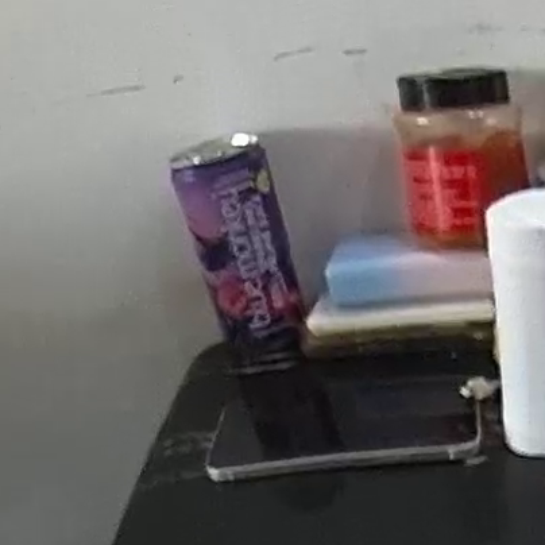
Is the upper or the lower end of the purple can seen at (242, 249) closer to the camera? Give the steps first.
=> Ends: upper (212, 139); lower (271, 361)
Axis, lower to upper (right, down, forward): (-0.22, -0.91, -0.36)
Result: Upper.
